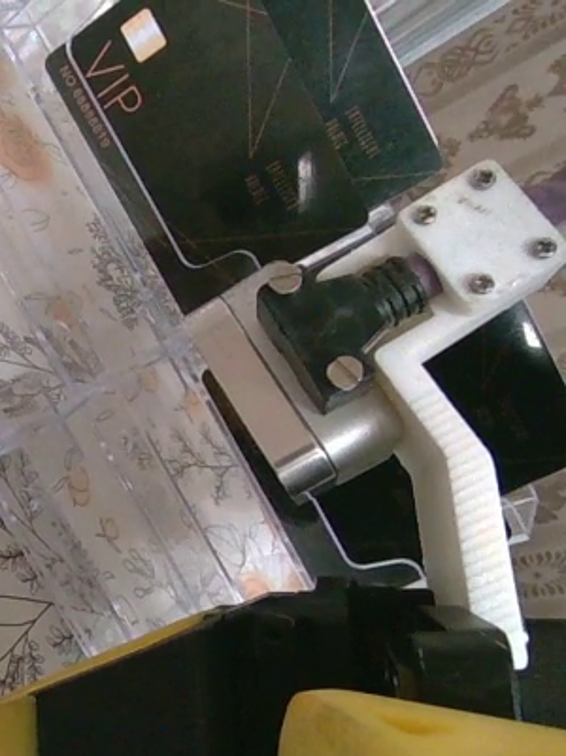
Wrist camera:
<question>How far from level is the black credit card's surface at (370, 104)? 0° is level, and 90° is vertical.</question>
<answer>59 degrees</answer>
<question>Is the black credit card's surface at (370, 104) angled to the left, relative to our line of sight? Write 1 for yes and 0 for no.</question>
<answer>0</answer>
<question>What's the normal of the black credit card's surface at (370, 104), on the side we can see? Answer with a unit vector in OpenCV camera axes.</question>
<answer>[0.20, 0.07, -0.98]</answer>
